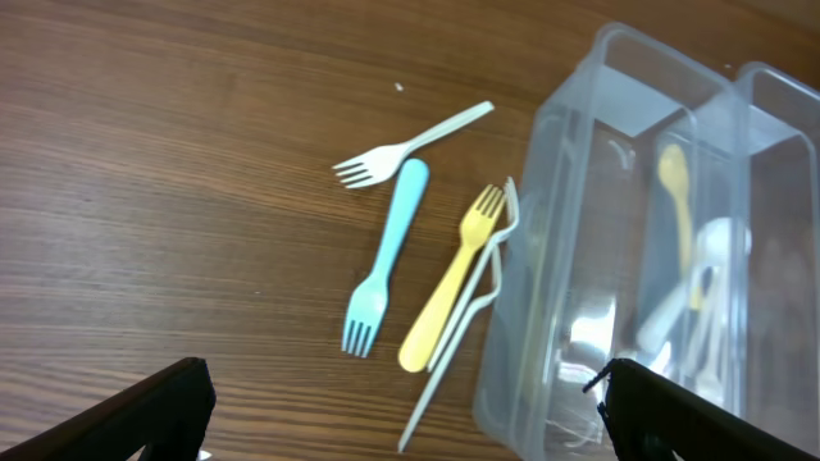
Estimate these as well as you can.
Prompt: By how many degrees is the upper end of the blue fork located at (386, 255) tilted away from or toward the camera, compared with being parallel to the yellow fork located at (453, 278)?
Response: 3 degrees toward.

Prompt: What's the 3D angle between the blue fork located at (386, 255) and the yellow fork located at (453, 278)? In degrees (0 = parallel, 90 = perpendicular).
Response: 10 degrees.

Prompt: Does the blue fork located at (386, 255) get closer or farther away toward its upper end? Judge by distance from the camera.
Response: Farther away.

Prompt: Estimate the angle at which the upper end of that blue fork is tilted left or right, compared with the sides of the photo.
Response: 20 degrees right.

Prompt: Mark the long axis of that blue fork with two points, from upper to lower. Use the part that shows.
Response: (421, 160) and (350, 353)

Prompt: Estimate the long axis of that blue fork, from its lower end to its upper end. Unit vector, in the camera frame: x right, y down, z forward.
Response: [0.32, -0.90, 0.31]

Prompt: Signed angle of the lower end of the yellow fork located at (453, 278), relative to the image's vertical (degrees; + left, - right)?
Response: 26

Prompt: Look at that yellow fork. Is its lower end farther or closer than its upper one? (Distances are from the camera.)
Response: Closer.

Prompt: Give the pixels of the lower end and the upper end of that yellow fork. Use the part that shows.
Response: (407, 370) and (497, 187)

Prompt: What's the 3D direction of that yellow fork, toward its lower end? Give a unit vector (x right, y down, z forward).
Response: [-0.46, 0.81, -0.37]

